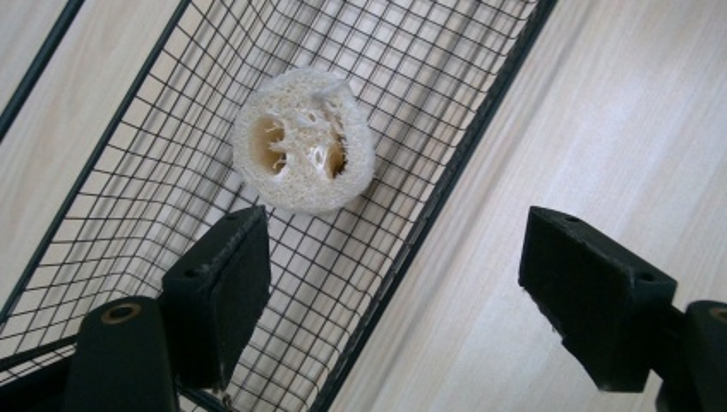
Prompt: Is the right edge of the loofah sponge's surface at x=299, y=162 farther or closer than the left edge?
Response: closer

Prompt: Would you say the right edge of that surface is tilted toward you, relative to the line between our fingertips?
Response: yes

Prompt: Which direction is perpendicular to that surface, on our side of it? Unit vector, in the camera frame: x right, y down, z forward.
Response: (-0.15, 0.21, -0.97)

